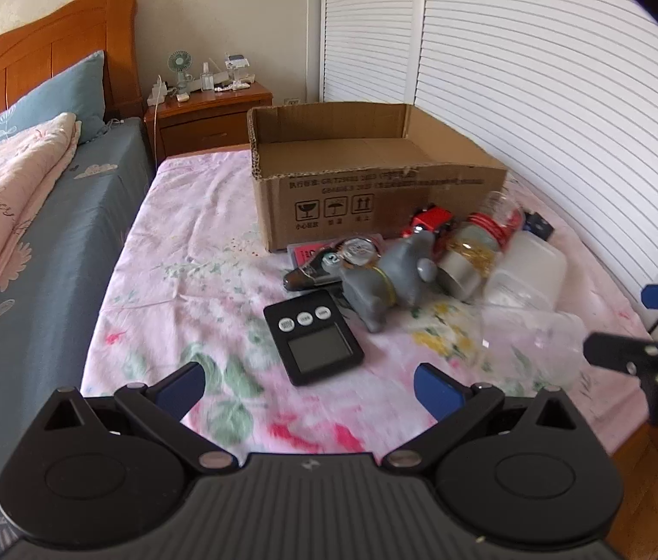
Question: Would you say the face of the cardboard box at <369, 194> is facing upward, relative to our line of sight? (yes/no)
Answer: No

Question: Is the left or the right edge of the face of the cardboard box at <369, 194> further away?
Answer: Right

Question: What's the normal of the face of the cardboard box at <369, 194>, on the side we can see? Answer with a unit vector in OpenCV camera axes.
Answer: [0.25, 0.70, -0.67]

